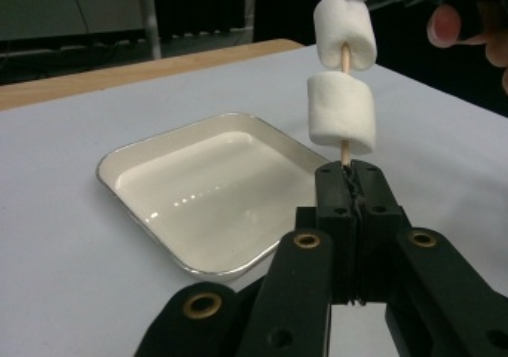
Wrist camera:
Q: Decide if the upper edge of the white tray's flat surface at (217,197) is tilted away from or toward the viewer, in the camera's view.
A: away from the viewer
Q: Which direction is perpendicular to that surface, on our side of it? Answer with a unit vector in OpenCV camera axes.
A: [0.05, -0.76, -0.65]
